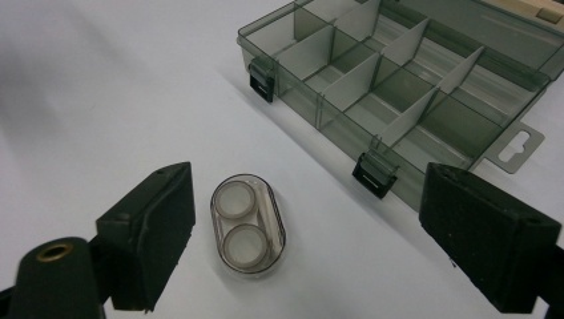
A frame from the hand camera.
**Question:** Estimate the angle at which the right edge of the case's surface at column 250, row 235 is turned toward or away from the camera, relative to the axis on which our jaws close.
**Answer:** Toward by 1 deg

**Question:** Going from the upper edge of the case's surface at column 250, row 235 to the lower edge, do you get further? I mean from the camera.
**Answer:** No

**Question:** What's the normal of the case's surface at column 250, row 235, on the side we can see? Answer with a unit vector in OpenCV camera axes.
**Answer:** x=-0.01, y=-0.50, z=-0.87

